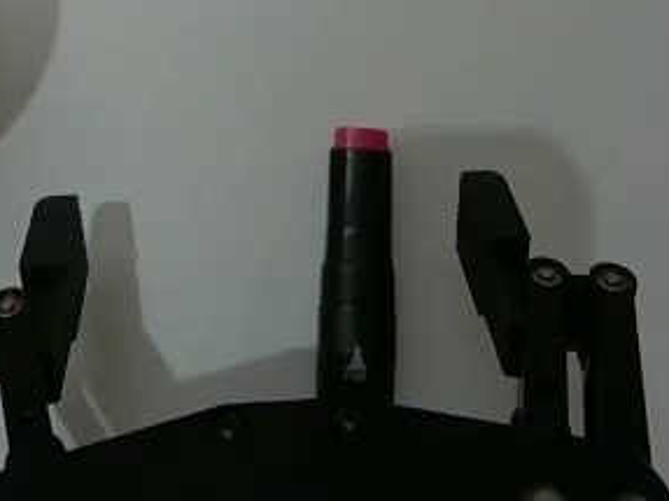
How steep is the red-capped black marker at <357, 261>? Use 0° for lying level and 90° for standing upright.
3°

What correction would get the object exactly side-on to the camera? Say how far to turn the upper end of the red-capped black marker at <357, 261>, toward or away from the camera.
turn it 2° toward the camera

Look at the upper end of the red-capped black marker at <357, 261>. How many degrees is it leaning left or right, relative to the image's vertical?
1° right

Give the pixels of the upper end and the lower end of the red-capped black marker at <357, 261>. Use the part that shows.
<360, 127> and <354, 407>

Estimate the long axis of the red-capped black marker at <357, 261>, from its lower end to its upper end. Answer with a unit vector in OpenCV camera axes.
[0.04, -1.00, 0.05]

